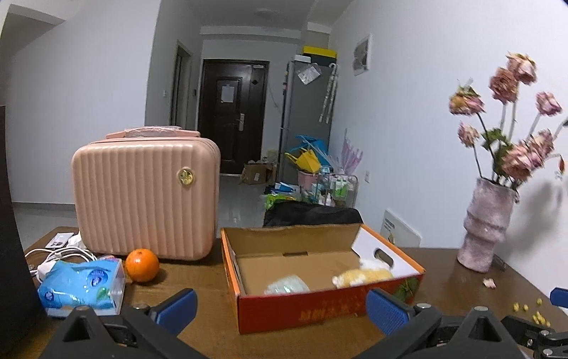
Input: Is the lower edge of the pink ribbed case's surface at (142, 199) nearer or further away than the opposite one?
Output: Further away
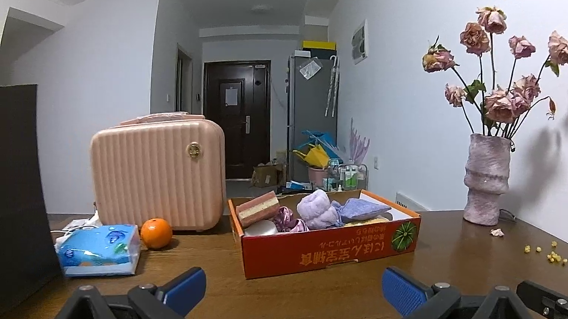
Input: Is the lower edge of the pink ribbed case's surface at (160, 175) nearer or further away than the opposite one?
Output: Further away
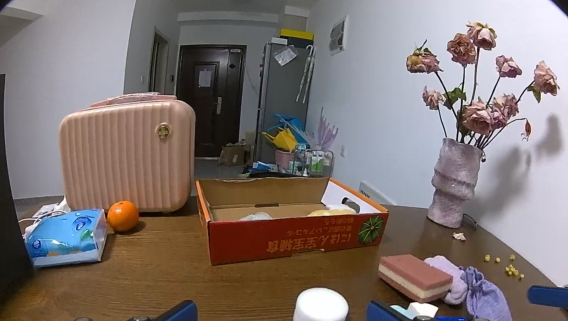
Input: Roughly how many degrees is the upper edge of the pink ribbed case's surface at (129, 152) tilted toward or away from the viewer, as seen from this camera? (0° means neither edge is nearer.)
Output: 10 degrees toward
